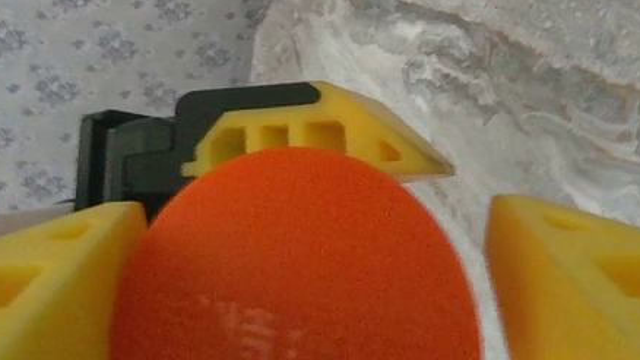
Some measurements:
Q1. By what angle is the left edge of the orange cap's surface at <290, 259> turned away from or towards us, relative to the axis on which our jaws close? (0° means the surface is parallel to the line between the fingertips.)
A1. Away by 7°.

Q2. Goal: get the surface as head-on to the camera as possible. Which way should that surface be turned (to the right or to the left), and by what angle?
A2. Turn it right by 10°.

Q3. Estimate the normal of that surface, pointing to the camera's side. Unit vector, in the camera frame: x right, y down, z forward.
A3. x=-0.13, y=-0.19, z=-0.97

